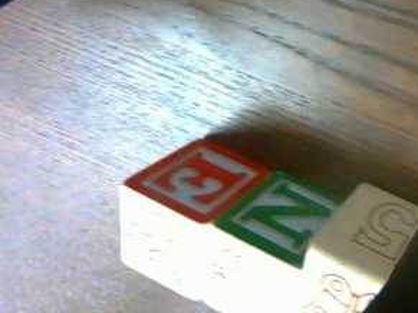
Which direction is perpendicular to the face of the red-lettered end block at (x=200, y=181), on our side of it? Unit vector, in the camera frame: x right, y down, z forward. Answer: x=-0.03, y=-0.79, z=-0.61
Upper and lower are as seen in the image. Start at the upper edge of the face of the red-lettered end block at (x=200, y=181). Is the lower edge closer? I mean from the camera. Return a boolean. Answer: True
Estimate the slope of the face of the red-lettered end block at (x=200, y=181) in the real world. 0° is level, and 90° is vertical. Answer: 87 degrees
